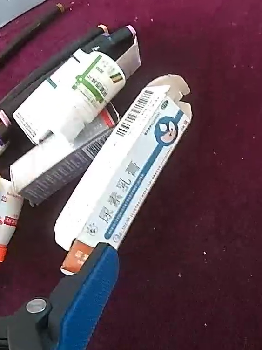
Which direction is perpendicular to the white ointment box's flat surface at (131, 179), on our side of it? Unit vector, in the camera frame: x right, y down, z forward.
x=0.46, y=0.17, z=-0.87
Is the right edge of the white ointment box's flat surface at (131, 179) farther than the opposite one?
Yes.
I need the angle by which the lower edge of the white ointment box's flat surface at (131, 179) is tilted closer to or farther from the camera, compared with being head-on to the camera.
12 degrees farther.
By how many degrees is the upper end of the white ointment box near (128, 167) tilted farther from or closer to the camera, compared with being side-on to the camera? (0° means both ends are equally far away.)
9 degrees farther.
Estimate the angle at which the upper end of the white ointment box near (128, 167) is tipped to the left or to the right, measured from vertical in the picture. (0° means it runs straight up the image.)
31 degrees right.
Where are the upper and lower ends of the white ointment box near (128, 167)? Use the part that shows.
(184, 79) and (77, 257)
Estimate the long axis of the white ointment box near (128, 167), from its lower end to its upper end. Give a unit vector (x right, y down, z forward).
x=0.51, y=-0.85, z=0.11
